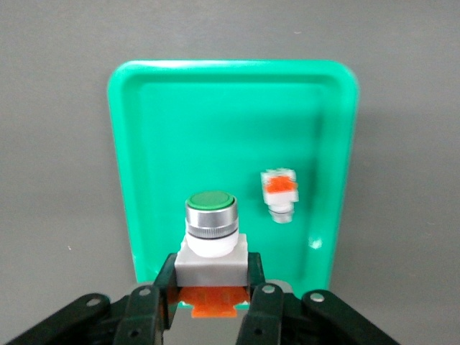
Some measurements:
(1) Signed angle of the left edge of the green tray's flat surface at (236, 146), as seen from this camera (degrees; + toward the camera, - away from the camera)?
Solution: -1
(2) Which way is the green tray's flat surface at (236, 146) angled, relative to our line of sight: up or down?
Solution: Down.
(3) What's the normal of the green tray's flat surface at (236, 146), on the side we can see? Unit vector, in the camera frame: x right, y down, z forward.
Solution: [-0.03, 0.35, -0.94]
